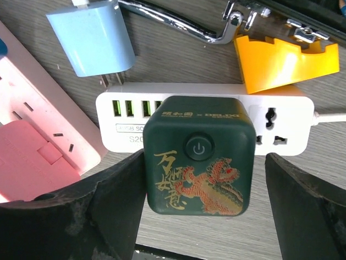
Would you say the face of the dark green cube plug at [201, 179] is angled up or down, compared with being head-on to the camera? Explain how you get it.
Normal (right, down, forward): [-0.15, 0.30, -0.94]
Result: Down
